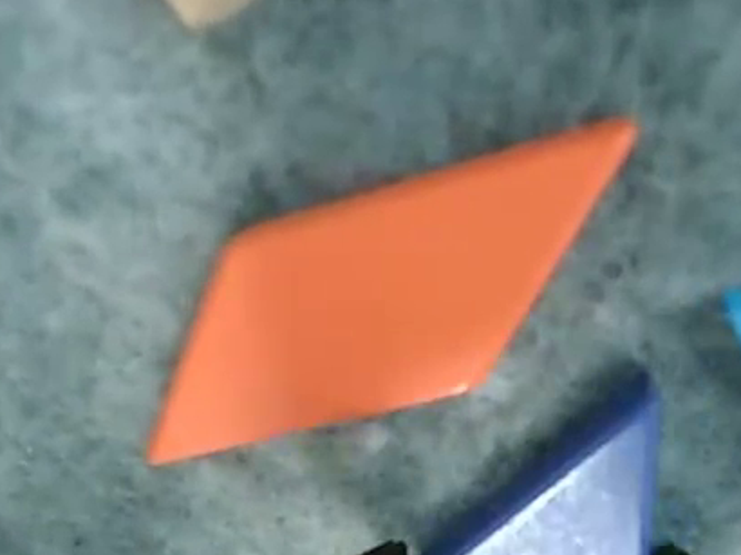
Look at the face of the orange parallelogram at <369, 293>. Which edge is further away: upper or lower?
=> lower
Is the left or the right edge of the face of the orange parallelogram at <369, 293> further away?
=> left
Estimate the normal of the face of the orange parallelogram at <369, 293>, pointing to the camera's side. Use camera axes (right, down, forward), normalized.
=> x=-0.21, y=0.34, z=-0.92
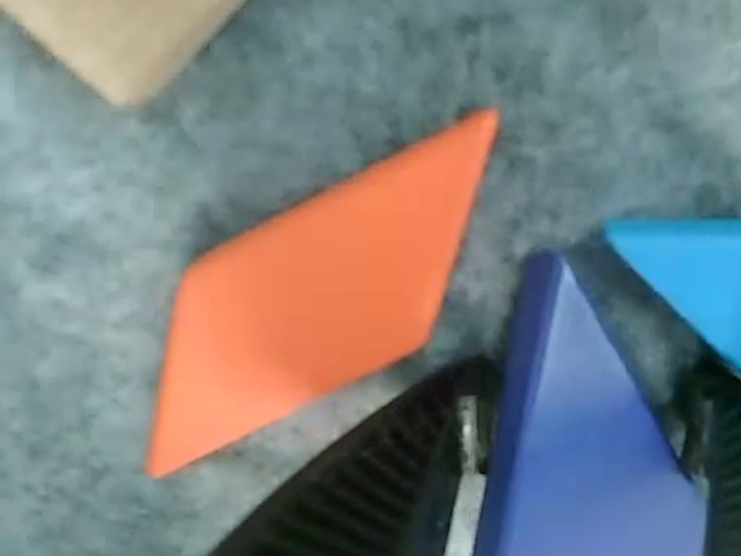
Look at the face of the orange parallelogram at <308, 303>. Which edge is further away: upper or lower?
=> lower
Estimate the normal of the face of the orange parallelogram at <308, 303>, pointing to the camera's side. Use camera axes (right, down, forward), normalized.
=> x=-0.17, y=0.42, z=-0.89
